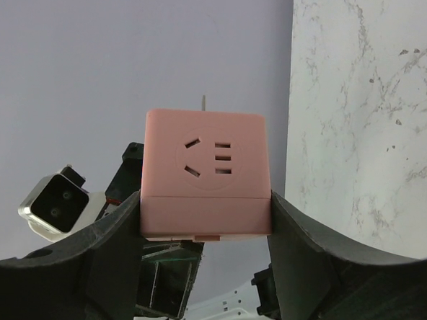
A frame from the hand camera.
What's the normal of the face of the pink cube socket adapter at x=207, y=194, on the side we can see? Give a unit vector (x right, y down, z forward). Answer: [0.14, -0.35, -0.93]
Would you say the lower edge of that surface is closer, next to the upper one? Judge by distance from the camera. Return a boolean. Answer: True
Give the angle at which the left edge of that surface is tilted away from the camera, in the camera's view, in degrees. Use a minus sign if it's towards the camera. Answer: -7
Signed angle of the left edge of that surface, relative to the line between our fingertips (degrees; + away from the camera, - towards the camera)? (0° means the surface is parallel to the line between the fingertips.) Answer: -8
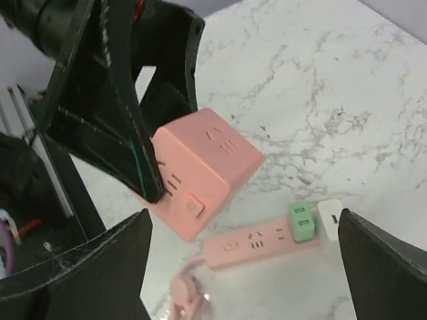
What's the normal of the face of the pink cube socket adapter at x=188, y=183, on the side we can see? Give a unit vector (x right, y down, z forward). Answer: [-0.44, 0.31, -0.85]
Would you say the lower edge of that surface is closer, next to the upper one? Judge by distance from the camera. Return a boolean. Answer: False
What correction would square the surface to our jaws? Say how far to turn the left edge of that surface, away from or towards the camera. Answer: Turn it towards the camera by 21°
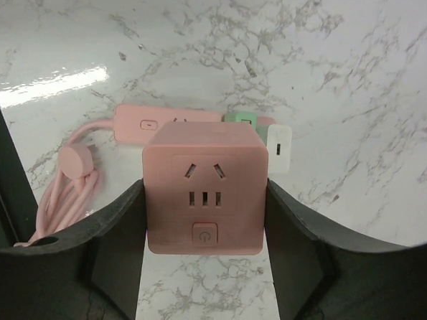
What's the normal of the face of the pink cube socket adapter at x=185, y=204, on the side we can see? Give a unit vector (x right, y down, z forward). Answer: [0.01, 0.12, -0.99]
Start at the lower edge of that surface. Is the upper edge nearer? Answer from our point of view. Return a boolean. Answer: True
